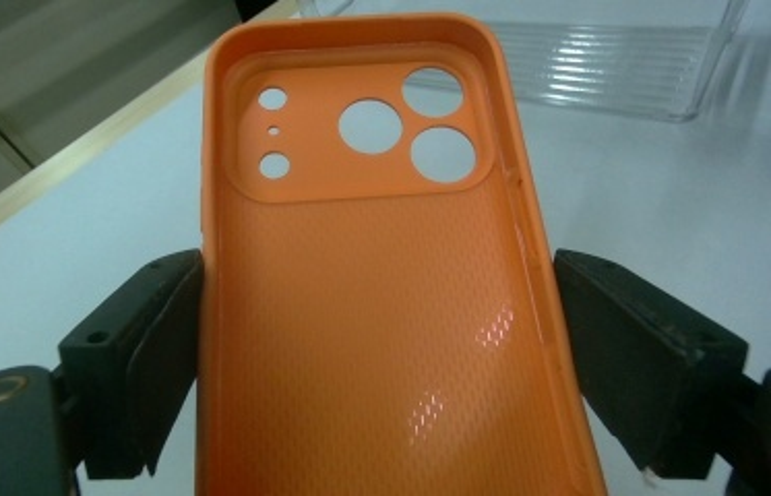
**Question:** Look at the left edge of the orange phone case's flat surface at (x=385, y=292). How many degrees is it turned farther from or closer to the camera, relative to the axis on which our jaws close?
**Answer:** 0°

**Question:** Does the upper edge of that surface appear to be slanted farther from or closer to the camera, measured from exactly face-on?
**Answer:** farther

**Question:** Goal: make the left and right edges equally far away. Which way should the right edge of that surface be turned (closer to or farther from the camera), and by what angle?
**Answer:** turn it 7° closer to the camera

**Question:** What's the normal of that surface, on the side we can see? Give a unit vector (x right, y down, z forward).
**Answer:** (0.11, -0.33, -0.94)

